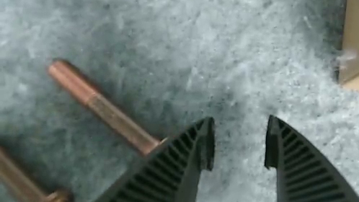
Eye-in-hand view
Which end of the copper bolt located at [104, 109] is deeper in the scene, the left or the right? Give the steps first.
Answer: Ends: right [151, 151]; left [52, 62]
Axis, left to right (right, down, forward): [0.73, 0.62, -0.28]
Result: Left.
